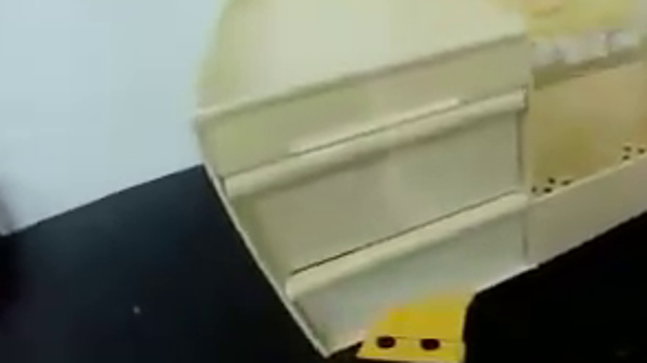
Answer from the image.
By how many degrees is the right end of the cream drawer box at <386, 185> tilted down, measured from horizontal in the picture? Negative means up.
-20
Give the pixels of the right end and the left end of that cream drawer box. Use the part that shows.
<537, 132> and <239, 238>
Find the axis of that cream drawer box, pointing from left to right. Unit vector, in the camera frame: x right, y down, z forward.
[0.95, -0.32, -0.03]
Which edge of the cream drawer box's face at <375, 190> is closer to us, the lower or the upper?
upper
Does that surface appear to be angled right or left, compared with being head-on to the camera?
right
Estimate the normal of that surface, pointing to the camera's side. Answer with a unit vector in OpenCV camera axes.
[0.19, 0.63, -0.76]
